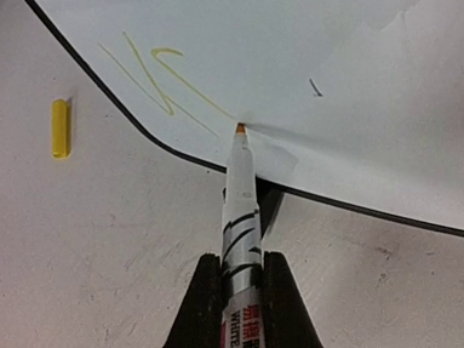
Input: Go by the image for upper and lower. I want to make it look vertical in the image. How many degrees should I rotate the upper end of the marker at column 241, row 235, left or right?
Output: 0°
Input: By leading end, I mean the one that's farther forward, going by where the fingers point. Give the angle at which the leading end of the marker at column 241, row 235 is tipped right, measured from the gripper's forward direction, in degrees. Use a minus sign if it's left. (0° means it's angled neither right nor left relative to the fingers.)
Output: 0
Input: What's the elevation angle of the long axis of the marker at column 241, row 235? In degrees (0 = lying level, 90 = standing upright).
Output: 31°
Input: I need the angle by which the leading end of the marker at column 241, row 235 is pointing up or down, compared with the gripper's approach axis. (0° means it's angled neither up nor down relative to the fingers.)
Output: 0°
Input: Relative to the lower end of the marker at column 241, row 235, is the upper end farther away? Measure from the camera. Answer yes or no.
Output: yes
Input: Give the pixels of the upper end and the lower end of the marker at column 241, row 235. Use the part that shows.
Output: column 240, row 124 and column 241, row 347
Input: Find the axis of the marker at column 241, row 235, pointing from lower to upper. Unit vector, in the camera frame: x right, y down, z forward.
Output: (0.01, -0.67, 0.74)
